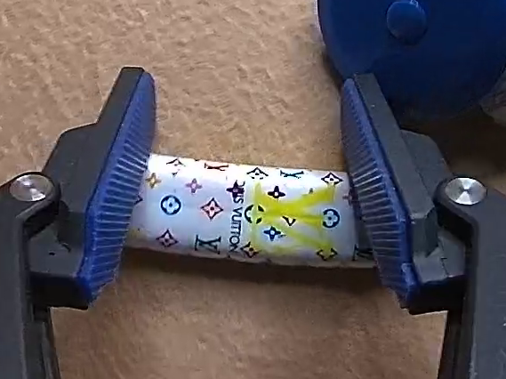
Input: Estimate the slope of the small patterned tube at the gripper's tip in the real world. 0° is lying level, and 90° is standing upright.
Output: 6°
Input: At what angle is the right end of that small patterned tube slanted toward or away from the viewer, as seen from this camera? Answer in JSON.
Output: {"direction": "toward", "degrees": 1}
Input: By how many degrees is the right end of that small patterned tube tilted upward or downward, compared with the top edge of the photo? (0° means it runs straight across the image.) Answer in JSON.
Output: {"direction": "down", "degrees": 7}
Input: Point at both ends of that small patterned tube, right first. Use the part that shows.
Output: (376, 227) and (134, 197)
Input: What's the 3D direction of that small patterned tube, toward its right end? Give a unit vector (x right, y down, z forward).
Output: x=0.99, y=0.13, z=-0.03
